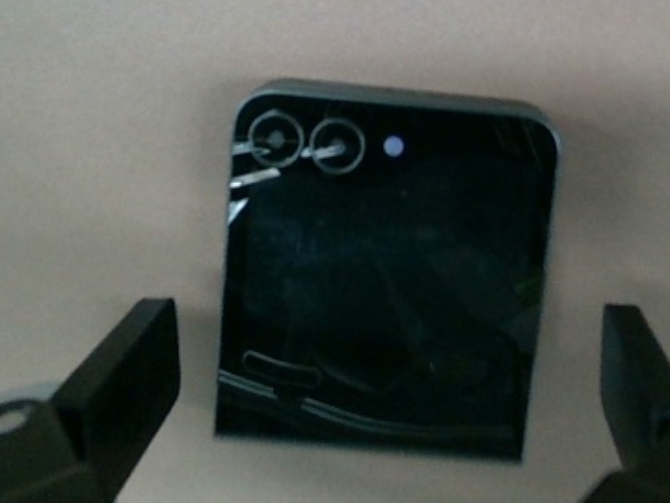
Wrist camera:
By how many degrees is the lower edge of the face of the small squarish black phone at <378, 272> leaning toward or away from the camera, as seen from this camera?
23 degrees away

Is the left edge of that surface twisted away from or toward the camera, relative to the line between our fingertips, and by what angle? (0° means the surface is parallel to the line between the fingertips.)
1 degree toward

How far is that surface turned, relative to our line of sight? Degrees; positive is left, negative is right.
4

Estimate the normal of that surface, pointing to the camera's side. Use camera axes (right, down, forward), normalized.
(-0.12, 0.36, -0.93)

